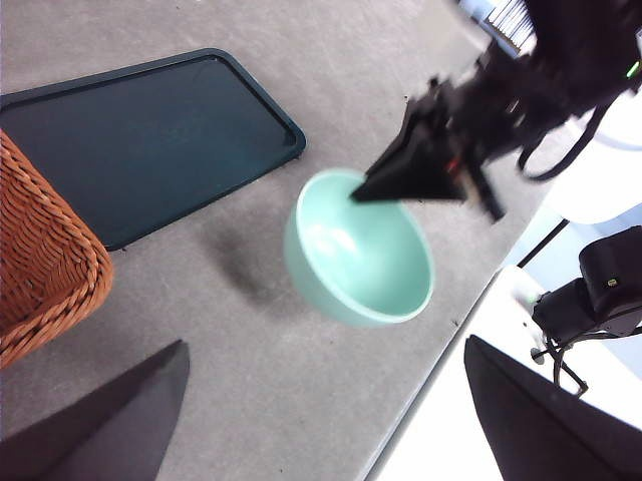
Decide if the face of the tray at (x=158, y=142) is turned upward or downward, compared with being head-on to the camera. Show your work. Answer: Normal (right, down, forward): (0.43, -0.51, -0.74)
Result: Up.
